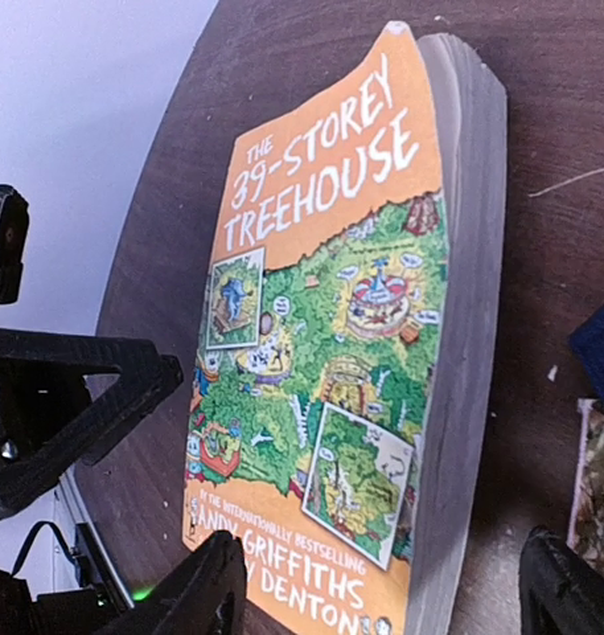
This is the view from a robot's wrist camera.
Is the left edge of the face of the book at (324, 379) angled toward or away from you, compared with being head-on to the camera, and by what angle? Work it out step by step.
Normal (right, down, forward): x=-0.78, y=-0.12, z=-0.62
Result: away by 48 degrees
